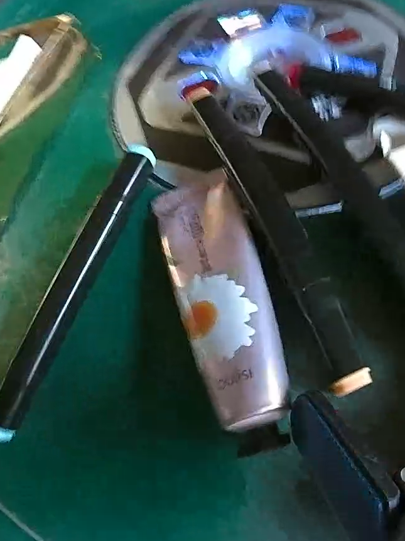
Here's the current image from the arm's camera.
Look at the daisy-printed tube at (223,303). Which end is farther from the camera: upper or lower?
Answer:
The upper end.
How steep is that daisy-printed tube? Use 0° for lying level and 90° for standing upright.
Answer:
10°.
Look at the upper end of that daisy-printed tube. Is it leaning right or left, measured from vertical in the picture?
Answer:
Left.
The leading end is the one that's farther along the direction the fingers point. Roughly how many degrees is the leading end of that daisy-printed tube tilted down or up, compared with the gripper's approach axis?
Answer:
39° up.
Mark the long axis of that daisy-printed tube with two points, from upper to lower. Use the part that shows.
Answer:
(185,181) and (255,427)
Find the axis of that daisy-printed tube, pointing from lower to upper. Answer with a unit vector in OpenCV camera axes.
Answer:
x=-0.22, y=-0.78, z=0.58
